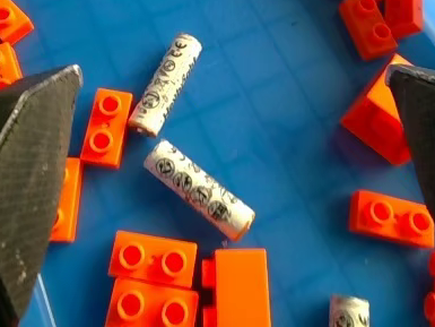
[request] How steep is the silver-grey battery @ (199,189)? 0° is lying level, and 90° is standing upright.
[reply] 1°
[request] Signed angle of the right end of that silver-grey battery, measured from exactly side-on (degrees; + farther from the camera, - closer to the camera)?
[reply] -2
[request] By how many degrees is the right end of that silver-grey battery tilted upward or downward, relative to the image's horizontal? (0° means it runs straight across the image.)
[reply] Down by 40°
